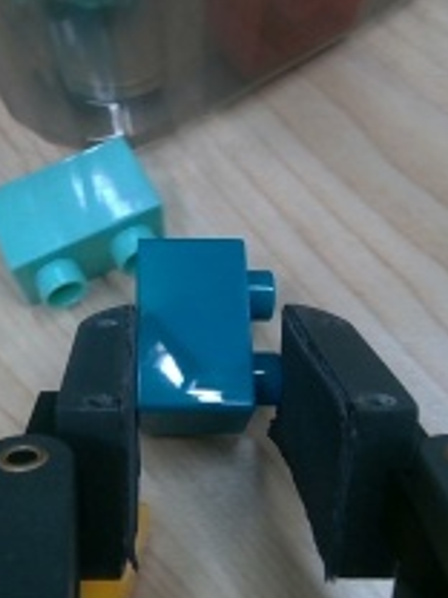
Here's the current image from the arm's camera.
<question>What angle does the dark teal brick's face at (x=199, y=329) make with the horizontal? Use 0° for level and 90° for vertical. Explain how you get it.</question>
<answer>Normal (right, down, forward): x=0.05, y=-0.44, z=-0.90
Up: x=0.02, y=-0.45, z=-0.89
Result: 2 degrees</answer>
